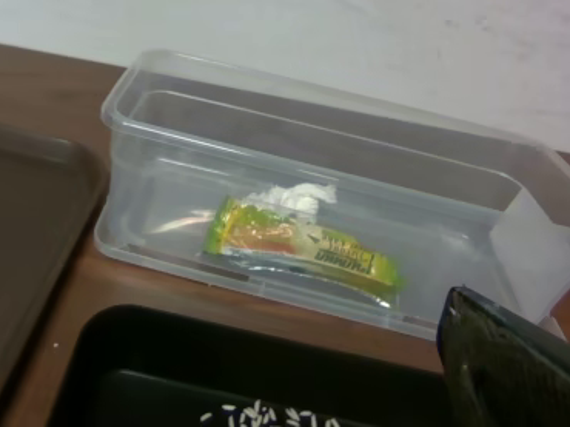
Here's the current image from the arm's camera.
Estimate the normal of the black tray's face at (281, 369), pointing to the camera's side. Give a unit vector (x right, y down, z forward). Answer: x=0.08, y=0.49, z=-0.87
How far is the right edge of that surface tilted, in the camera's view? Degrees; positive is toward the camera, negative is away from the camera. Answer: -4
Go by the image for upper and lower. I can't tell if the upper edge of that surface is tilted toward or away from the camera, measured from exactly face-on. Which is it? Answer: Toward the camera
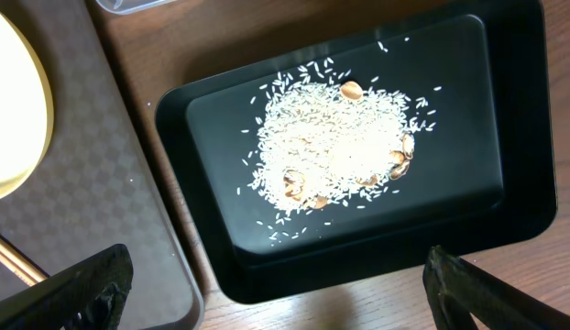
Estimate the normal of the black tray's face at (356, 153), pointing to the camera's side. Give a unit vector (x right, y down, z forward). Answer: x=0.01, y=0.26, z=-0.97
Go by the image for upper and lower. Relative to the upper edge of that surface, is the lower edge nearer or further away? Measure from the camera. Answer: Further away
